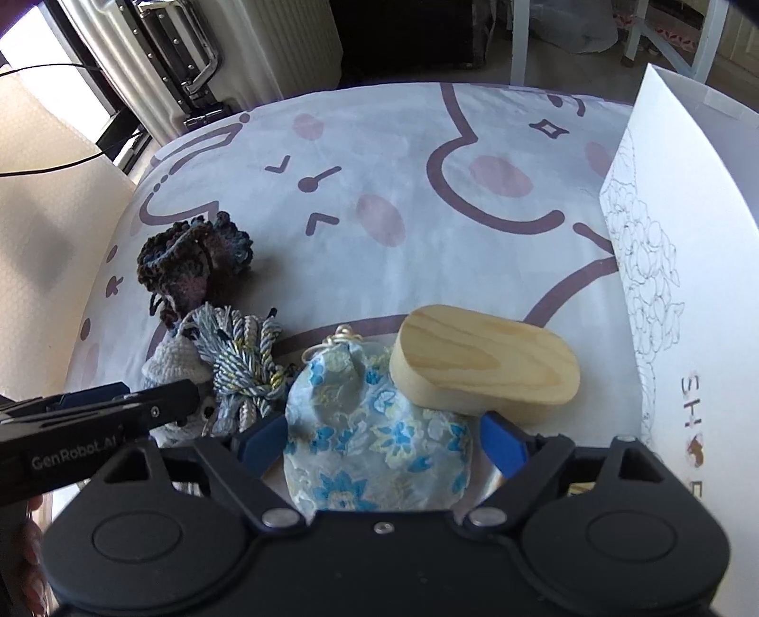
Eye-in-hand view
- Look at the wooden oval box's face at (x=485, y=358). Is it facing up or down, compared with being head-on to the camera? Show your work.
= Normal (right, down, forward): x=0.15, y=-0.51, z=-0.85
Result: up
